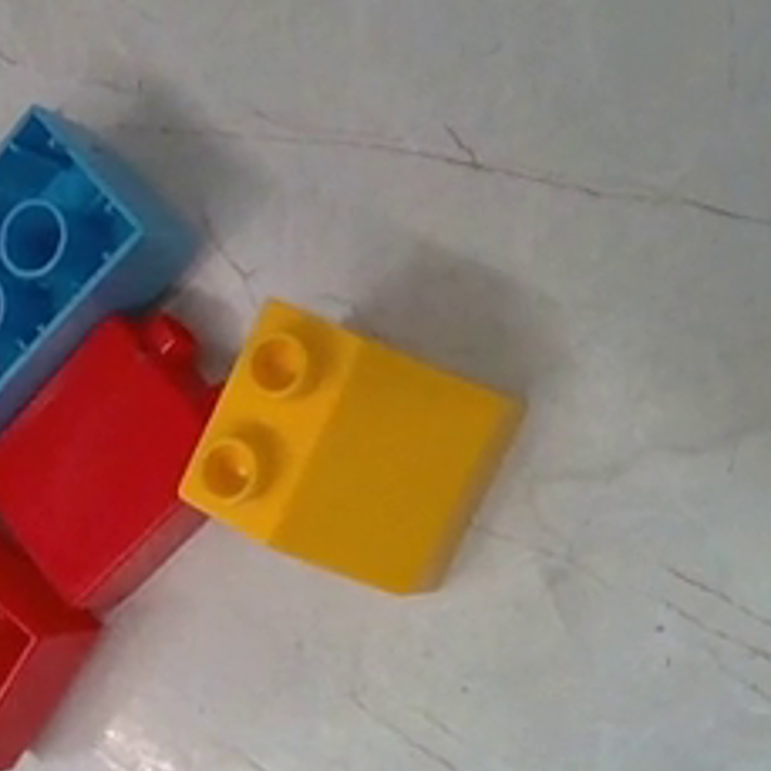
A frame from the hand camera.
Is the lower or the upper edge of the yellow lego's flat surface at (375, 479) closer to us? Upper.
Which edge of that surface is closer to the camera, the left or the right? Left.
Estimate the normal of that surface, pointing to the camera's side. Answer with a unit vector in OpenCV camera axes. x=0.42, y=0.23, z=-0.88
